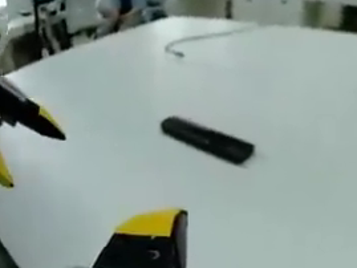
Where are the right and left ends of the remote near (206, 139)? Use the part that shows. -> (251, 155) and (162, 121)
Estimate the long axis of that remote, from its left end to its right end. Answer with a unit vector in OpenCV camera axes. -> [0.72, 0.29, -0.64]
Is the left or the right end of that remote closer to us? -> Right
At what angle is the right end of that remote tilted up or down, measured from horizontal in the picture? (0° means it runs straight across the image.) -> Down by 21 degrees
